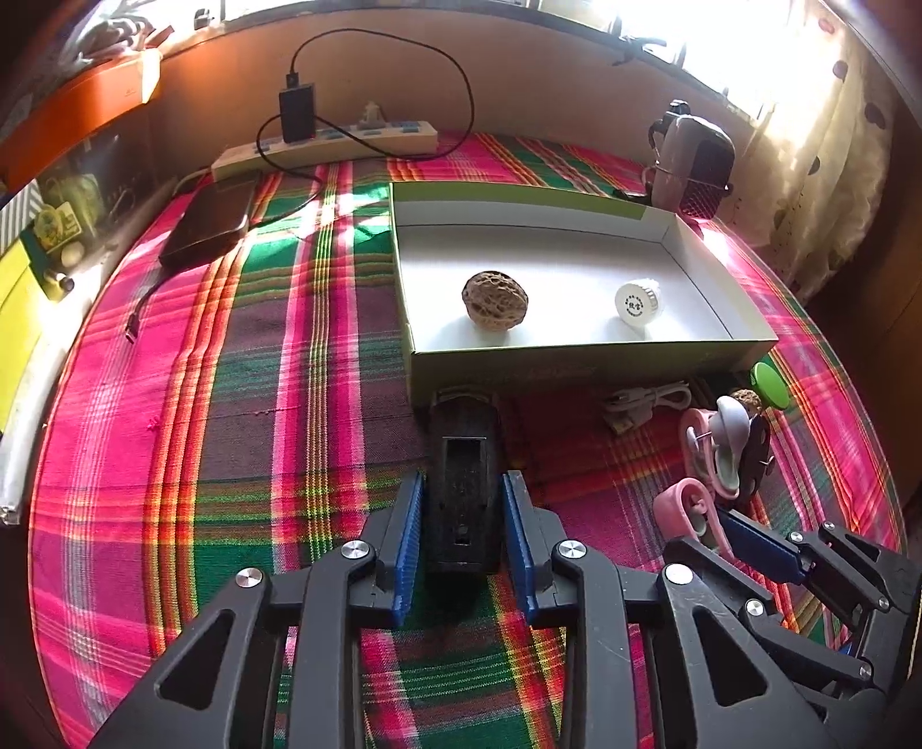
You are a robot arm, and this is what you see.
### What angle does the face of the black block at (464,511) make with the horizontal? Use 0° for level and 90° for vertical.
11 degrees

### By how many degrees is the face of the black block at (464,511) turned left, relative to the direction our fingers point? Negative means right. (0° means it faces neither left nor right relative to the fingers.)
1

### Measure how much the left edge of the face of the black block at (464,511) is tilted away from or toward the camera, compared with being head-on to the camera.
1 degree toward

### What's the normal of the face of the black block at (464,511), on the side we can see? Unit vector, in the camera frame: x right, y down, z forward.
x=0.00, y=-0.46, z=-0.89

